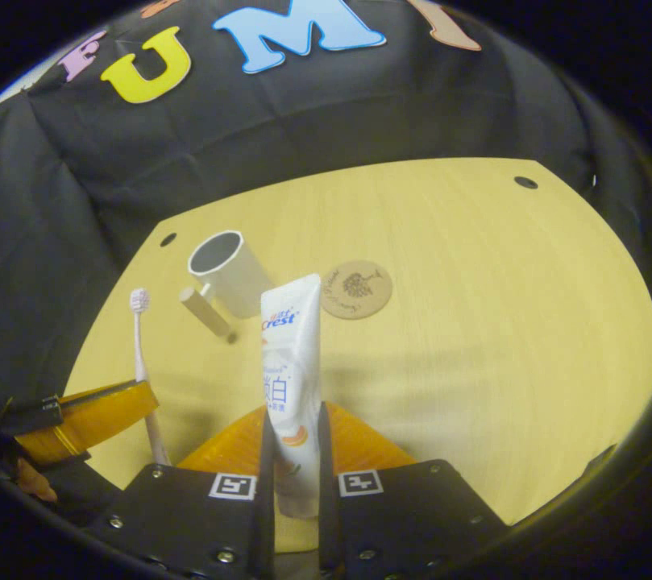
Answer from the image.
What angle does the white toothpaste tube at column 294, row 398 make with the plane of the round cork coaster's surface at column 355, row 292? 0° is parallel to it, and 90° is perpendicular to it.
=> 22 degrees
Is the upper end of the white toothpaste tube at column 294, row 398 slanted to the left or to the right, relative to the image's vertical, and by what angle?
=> 3 degrees to the left
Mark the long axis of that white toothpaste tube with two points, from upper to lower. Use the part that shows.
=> column 289, row 274 and column 300, row 518
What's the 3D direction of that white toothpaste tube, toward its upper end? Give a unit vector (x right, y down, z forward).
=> x=-0.07, y=-0.96, z=0.27
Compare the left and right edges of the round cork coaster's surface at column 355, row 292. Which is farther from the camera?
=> the left edge
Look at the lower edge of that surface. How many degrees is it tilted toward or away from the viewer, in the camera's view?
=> 36 degrees toward the viewer
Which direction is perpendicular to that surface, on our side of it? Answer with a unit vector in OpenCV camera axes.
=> x=-0.22, y=-0.60, z=-0.77
